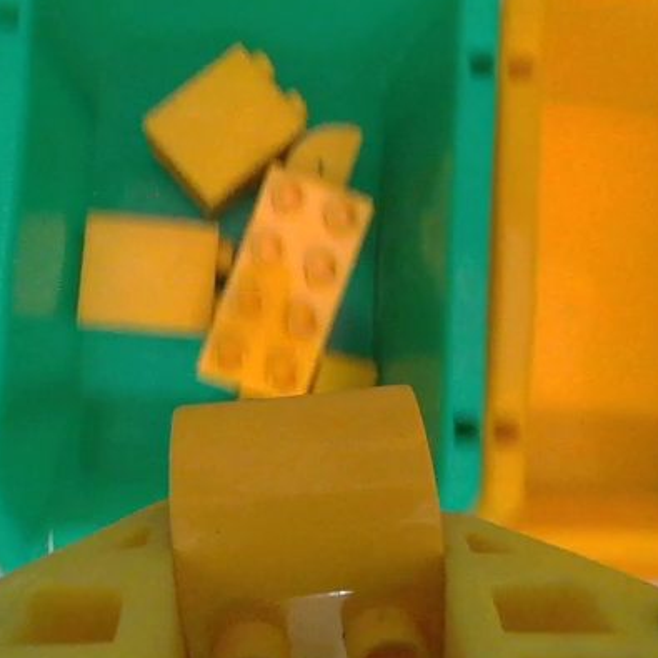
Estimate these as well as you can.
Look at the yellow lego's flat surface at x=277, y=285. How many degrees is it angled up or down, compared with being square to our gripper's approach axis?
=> up by 26°
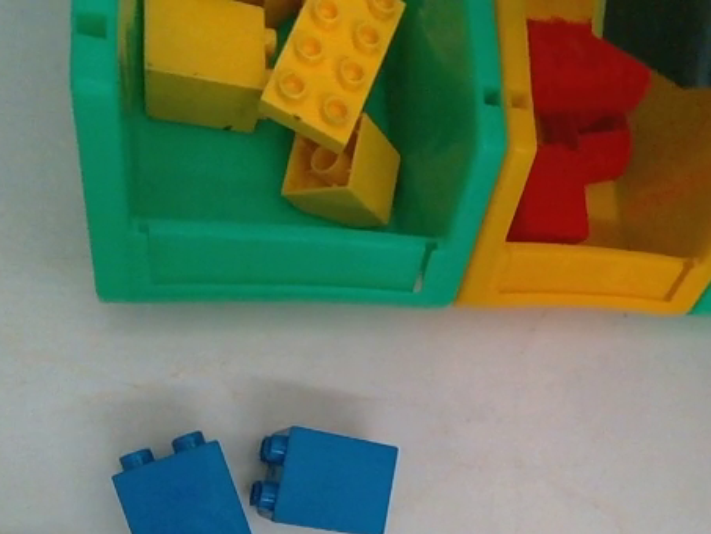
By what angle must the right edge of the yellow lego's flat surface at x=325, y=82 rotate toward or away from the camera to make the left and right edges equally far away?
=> turn it toward the camera by 15°
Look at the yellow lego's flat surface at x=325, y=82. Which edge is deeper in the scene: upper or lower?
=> the upper edge
